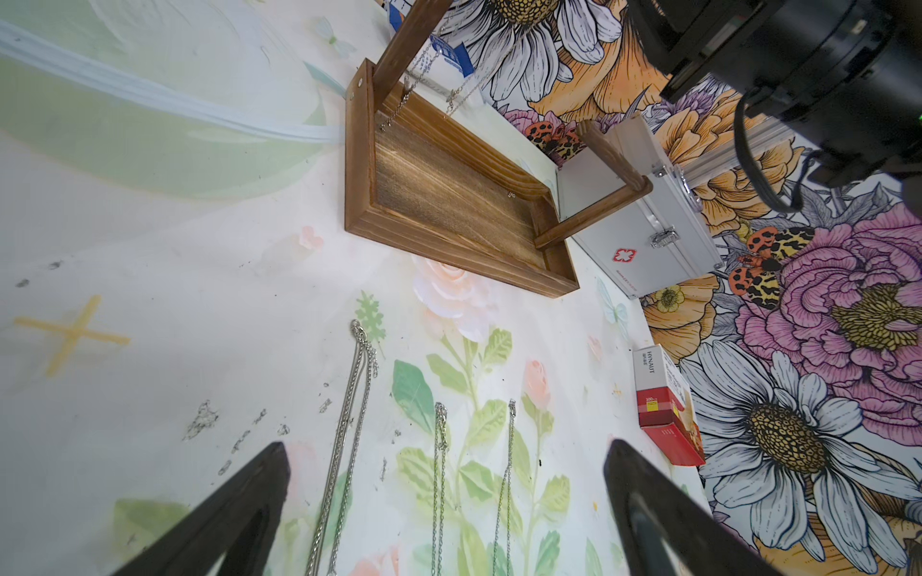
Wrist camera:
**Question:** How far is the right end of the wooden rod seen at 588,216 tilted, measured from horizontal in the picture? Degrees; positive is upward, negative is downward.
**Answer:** 29

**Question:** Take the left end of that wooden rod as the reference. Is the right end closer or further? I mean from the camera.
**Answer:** Closer.

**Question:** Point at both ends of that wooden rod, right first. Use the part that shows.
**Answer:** 650,181 and 535,246

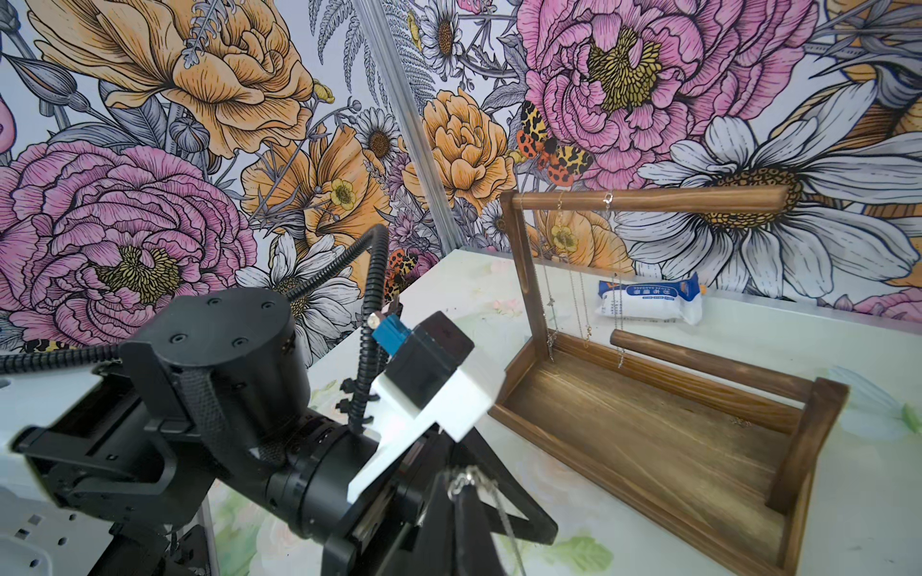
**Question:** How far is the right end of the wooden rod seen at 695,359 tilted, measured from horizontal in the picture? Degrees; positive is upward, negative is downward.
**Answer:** -16

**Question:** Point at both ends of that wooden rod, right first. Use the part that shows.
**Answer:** 811,392 and 610,335

